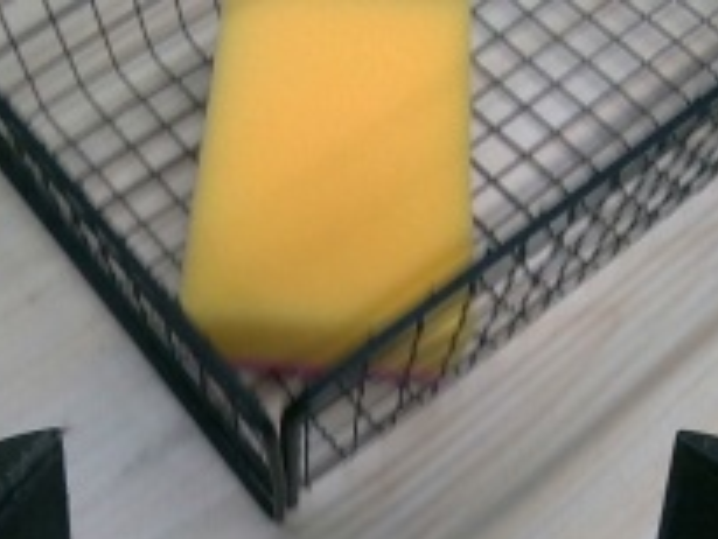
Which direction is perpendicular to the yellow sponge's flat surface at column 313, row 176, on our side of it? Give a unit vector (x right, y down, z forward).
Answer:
(0.06, -0.49, -0.87)
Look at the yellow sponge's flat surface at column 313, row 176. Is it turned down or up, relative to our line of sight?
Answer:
Up.
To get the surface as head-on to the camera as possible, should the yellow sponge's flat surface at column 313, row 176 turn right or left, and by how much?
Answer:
Turn it left by 1°.
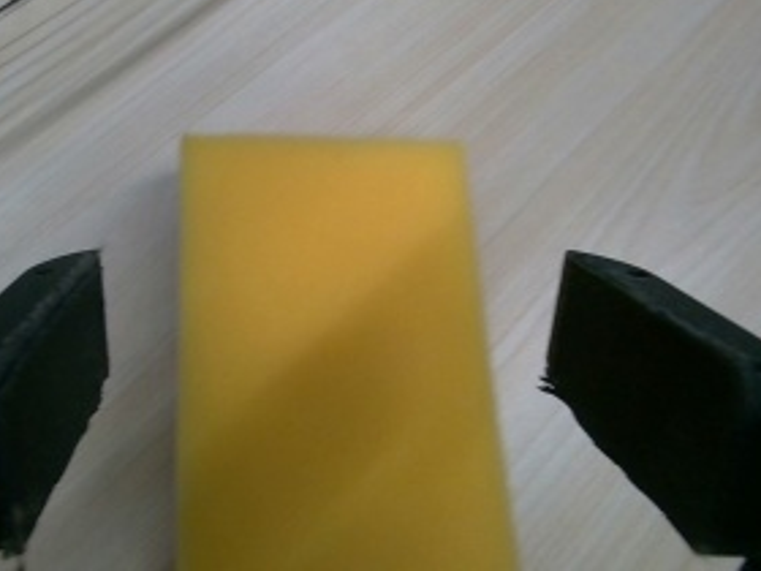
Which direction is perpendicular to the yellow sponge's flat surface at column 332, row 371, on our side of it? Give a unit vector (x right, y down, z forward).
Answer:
(0.27, -0.23, -0.94)
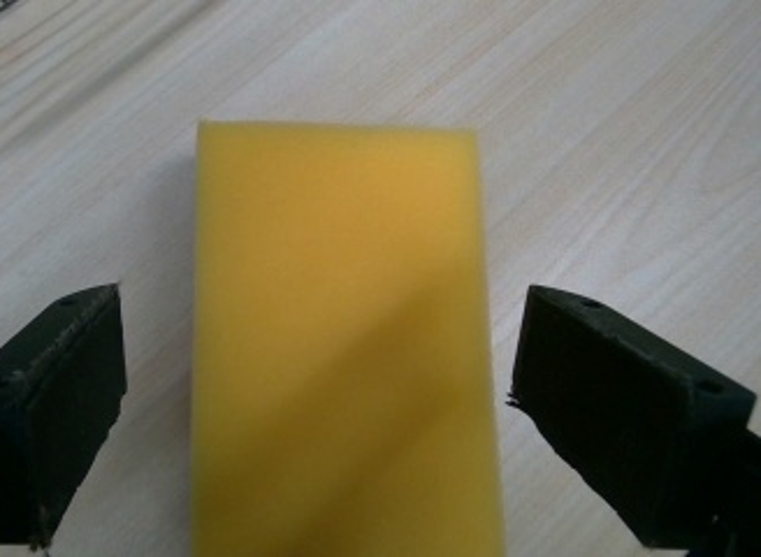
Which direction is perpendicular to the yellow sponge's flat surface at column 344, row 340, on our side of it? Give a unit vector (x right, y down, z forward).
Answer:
(0.26, -0.14, -0.96)
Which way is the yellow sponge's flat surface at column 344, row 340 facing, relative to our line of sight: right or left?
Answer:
Right.
